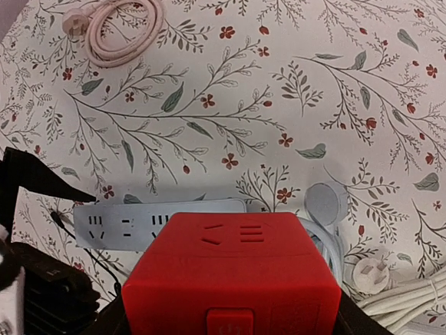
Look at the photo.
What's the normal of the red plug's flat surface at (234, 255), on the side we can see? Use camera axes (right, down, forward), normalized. x=-0.01, y=-0.99, z=-0.17
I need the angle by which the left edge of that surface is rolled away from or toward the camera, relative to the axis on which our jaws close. Toward by 1 degree
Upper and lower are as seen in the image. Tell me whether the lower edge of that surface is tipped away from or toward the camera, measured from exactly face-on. Toward
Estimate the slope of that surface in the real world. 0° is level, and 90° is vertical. 77 degrees
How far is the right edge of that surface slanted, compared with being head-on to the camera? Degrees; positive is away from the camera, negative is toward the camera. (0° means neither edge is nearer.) 0
